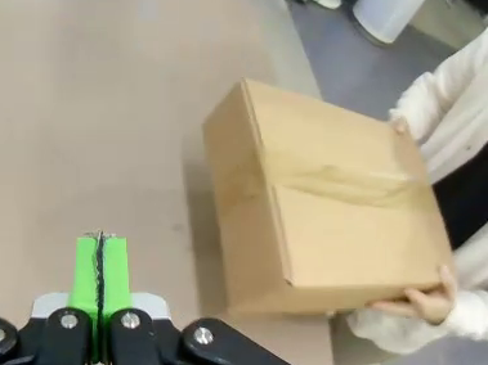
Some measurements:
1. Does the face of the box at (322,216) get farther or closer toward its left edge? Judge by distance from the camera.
closer
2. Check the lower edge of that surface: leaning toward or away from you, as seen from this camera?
toward me
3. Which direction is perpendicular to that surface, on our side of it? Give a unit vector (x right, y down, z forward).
[0.56, -0.45, -0.69]
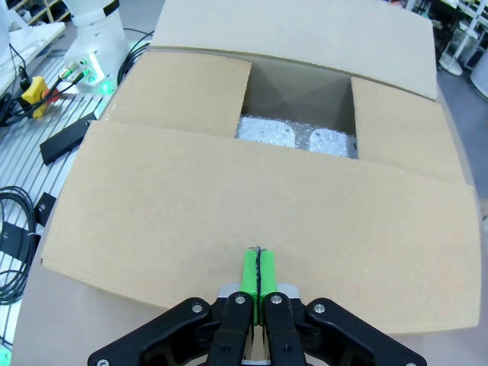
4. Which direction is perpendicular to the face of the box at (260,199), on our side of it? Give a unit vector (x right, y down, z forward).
[0.03, -0.54, -0.84]
